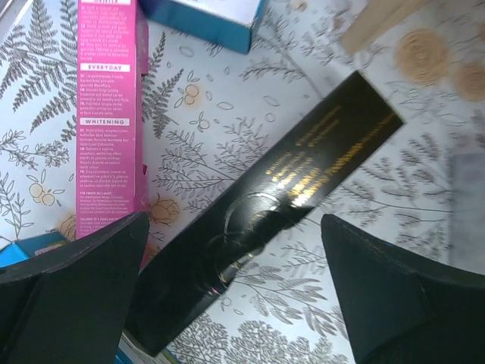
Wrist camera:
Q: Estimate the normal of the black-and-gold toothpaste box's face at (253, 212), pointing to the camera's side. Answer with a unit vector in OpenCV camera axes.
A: [0.06, 0.00, -1.00]
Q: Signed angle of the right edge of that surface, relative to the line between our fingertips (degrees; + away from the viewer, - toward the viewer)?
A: 3
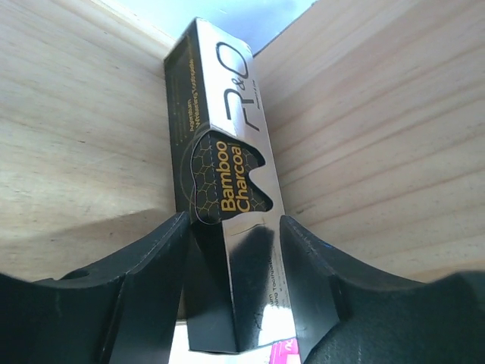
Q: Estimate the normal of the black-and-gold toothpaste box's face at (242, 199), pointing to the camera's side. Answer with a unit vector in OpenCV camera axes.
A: [0.61, -0.37, -0.70]
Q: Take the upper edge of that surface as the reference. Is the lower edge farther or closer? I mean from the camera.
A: Closer.
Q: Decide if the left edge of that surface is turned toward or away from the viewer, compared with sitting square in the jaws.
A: Toward.
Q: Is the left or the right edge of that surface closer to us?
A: Left.
